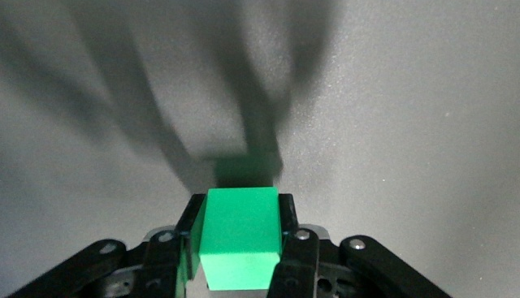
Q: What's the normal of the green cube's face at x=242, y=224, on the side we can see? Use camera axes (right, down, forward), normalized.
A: x=0.01, y=-0.67, z=-0.74
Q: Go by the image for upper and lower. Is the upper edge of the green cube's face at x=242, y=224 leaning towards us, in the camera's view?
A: no
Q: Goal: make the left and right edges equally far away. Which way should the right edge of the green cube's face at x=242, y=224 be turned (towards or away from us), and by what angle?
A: turn it 2 degrees away from us
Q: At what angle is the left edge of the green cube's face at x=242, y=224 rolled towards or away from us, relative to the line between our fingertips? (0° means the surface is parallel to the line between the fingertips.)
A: 2 degrees towards
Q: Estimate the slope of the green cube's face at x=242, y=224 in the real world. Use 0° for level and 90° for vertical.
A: 88 degrees
